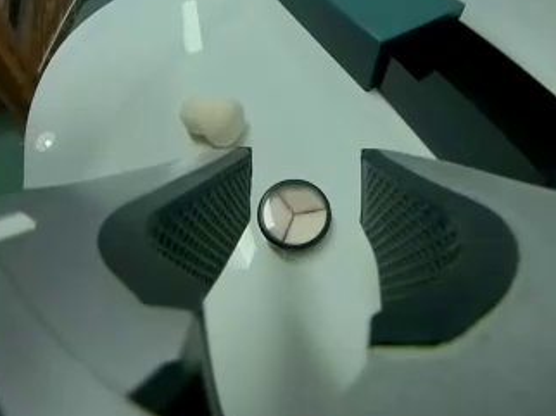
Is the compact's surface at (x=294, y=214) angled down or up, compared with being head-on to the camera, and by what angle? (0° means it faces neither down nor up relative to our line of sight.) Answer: 12 degrees up
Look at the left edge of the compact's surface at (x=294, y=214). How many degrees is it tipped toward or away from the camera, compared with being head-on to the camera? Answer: 3 degrees toward the camera
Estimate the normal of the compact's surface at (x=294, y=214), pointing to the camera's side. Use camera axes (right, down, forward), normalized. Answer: (0.00, -0.23, -0.97)
